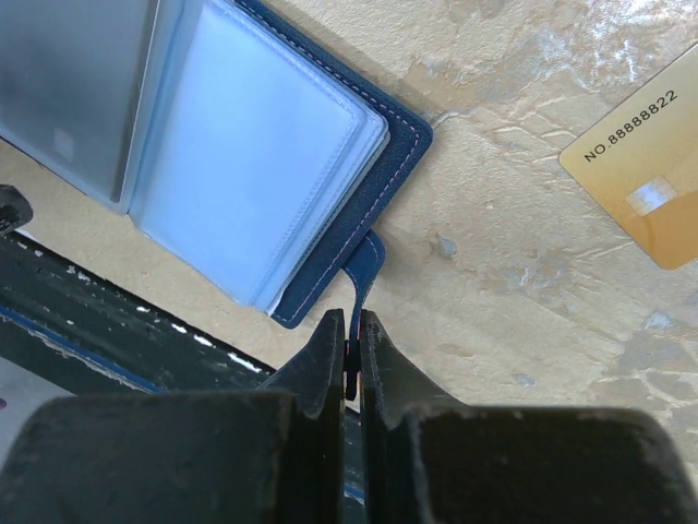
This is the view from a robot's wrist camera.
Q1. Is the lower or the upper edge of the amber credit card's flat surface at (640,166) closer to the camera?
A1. upper

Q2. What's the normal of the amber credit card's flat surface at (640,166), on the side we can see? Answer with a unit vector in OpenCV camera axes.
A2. (-0.26, 0.54, -0.80)

